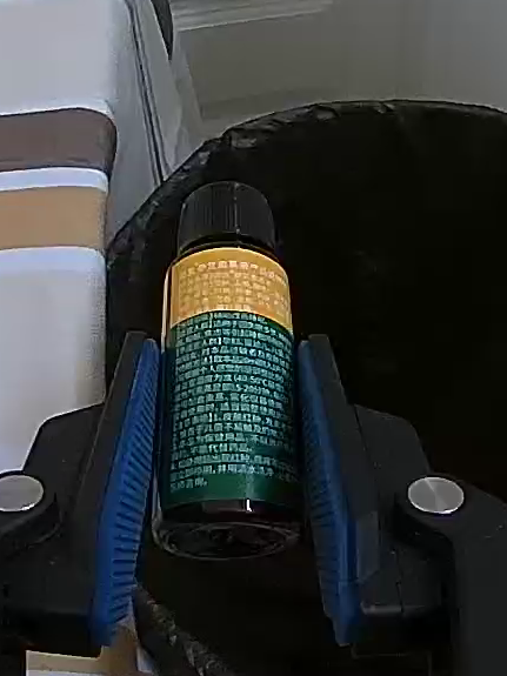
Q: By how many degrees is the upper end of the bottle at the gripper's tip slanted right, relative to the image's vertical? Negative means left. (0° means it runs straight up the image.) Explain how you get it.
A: Ends: upper (225, 181); lower (225, 558)
Result: 0
